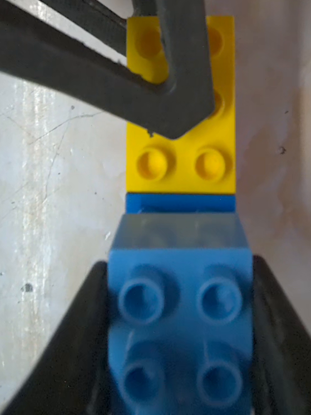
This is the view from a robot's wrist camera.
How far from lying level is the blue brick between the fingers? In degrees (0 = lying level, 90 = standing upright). 3°
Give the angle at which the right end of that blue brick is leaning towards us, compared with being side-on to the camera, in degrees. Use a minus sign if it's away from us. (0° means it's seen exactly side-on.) 1
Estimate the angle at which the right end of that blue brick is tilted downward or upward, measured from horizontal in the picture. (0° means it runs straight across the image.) 1° downward
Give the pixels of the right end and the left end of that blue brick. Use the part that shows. (235, 203) and (125, 202)
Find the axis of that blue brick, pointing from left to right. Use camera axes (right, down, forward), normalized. [1.00, 0.02, -0.07]
